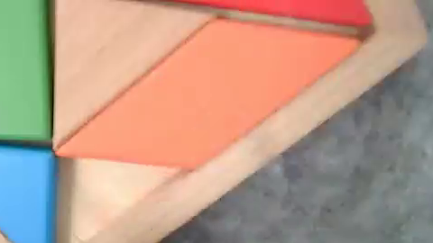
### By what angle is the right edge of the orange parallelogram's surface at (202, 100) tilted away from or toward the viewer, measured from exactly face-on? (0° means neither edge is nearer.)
9 degrees away from the viewer

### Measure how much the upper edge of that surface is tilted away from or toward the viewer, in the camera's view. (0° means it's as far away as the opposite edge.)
8 degrees toward the viewer

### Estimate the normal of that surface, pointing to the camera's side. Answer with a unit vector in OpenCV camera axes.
x=0.19, y=0.19, z=-0.96

